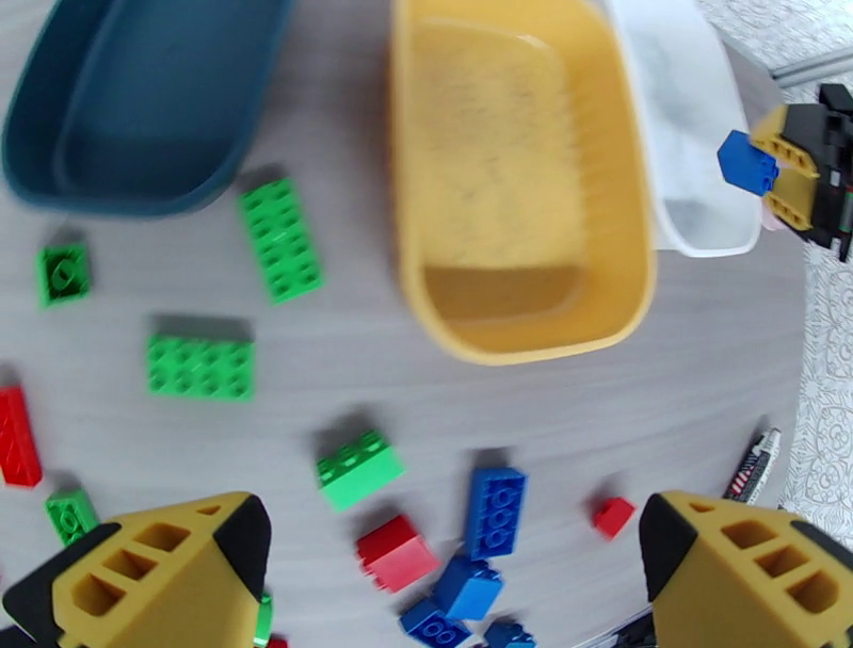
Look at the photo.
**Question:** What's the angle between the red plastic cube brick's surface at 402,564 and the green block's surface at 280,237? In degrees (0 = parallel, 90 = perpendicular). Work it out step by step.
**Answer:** Normal (right, down, forward): [0.33, 0.06, -0.94]
Other normal: [0.34, 0.07, -0.94]
Result: 1 degree.

